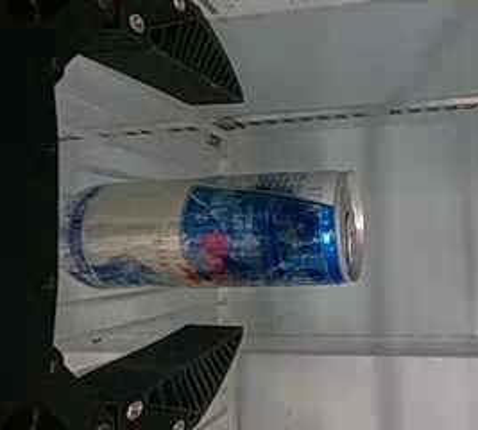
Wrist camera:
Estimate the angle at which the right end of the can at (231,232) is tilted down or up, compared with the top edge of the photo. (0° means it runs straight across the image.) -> 1 deg up
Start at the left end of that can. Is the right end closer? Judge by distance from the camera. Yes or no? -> yes
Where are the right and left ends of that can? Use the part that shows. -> (362,230) and (61,235)
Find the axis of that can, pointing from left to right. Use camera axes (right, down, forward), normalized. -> [0.88, -0.02, -0.47]
